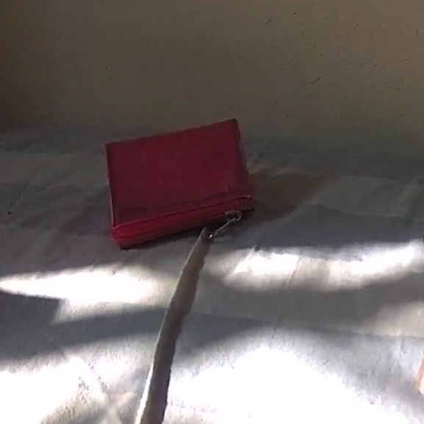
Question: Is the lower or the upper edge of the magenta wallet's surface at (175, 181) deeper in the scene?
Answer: The upper edge.

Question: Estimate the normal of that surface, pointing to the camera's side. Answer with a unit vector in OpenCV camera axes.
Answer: x=0.07, y=-0.48, z=-0.87

